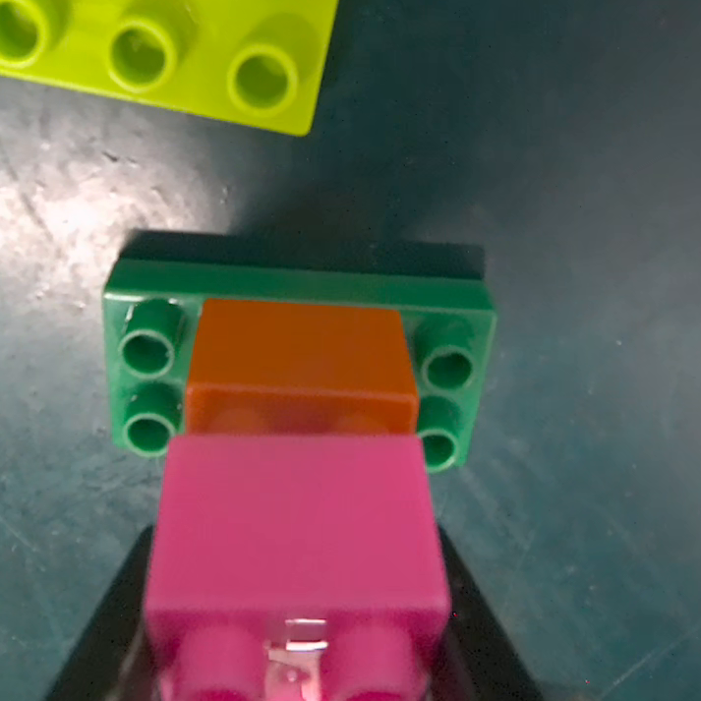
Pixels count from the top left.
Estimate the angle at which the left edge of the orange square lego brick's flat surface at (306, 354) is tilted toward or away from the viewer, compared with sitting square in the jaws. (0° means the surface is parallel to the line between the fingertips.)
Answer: Toward the viewer by 3°.
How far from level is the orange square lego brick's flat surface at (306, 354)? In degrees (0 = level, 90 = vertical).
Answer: 88°.
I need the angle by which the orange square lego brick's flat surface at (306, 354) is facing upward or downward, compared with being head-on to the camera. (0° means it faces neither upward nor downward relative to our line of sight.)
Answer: Upward by 54°.
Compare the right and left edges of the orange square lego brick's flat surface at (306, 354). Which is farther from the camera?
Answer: The right edge.
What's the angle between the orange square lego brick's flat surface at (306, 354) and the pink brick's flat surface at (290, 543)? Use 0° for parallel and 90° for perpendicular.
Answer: 11°.
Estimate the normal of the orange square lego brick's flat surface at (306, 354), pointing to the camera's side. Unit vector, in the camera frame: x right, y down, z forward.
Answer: [0.12, -0.81, -0.57]
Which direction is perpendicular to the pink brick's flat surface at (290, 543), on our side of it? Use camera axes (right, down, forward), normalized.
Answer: [0.15, -0.69, -0.71]
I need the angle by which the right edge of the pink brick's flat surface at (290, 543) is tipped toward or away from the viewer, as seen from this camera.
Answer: Away from the viewer by 6°.
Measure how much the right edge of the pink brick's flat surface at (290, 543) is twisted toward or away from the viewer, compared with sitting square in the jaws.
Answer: Away from the viewer by 4°.
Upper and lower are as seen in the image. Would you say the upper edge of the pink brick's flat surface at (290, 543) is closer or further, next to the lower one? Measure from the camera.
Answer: Further.
